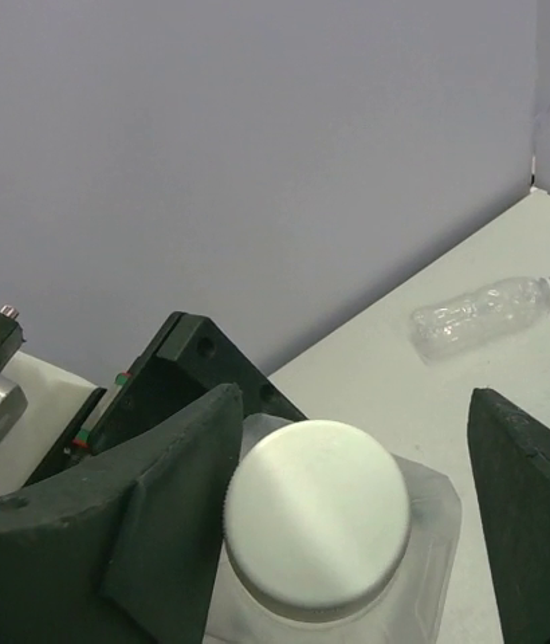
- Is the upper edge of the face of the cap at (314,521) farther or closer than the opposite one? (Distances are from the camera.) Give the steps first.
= Normal (right, down, forward): [-0.03, -0.59, -0.81]
Result: Farther.
